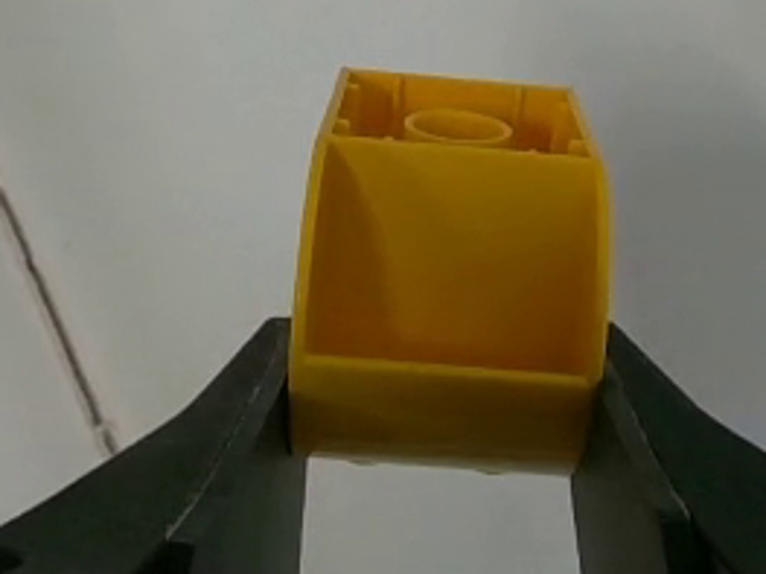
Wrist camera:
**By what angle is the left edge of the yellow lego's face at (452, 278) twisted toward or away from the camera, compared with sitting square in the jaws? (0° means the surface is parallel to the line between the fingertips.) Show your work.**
Normal (right, down, forward): x=-0.05, y=-0.06, z=-1.00
Line between the fingertips: x=1.00, y=0.00, z=-0.06
Result: 1 deg toward the camera

